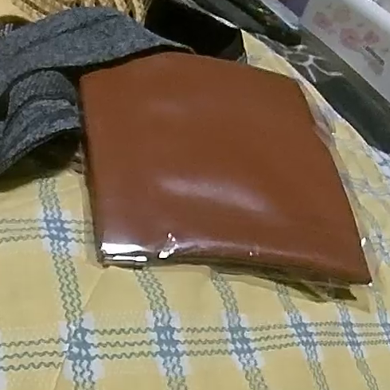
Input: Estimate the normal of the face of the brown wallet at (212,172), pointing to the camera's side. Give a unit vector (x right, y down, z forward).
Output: [0.30, -0.58, -0.76]
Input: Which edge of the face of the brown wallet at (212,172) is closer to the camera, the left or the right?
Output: the left edge
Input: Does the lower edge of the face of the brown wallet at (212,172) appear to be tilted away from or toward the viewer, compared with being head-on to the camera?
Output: toward the viewer
